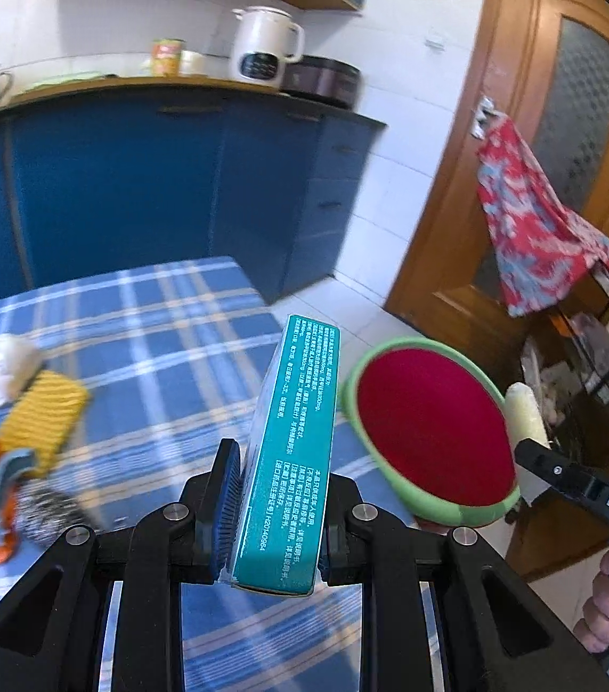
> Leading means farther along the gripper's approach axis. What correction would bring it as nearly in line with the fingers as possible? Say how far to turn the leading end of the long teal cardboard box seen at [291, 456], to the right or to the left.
turn it 12° to the left
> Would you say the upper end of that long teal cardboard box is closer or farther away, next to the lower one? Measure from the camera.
farther away
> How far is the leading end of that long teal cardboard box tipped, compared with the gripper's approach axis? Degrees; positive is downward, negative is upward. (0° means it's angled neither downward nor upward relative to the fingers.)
-33
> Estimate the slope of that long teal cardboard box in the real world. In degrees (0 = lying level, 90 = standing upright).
5°
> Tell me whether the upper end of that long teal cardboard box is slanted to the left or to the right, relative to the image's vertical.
to the right
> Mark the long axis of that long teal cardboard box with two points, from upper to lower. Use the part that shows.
[312, 317] and [267, 592]
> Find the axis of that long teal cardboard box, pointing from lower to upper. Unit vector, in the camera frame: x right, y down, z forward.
x=0.11, y=-0.71, z=0.70
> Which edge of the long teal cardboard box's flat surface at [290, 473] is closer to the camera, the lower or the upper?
the lower edge
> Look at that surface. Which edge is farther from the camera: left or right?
the right edge
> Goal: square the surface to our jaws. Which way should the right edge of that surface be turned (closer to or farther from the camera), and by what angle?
turn it 8° closer to the camera
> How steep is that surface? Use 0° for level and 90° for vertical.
5°
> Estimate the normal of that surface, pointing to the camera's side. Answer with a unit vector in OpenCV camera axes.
x=0.23, y=-0.67, z=-0.71
